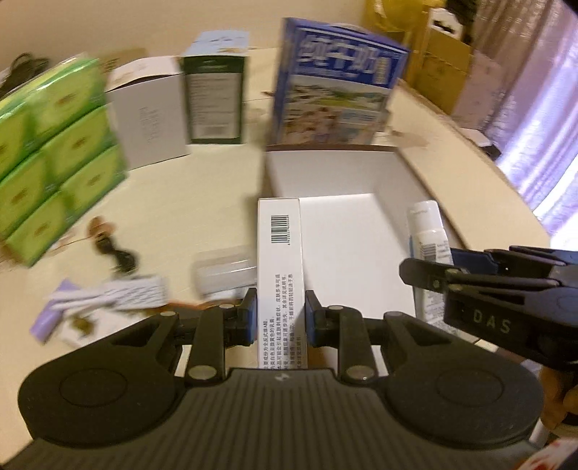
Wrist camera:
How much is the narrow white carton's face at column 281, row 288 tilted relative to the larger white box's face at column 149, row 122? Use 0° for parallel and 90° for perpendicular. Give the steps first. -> Normal (right, down, forward): x=0.02, y=-0.38, z=-0.92
Other normal: x=0.46, y=0.75, z=-0.48
Result: 81 deg
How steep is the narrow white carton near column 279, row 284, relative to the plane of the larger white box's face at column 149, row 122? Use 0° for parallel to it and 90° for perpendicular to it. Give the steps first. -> Ends: upper column 278, row 198; lower column 281, row 369
Axis, lower to upper (right, down, forward): x=-0.03, y=-0.92, z=0.38
Other normal: x=0.46, y=0.75, z=-0.48
Result: 63 deg
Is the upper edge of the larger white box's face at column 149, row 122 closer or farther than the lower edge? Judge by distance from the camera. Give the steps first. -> Normal (right, down, forward): x=0.46, y=0.75, z=-0.48
Result: closer
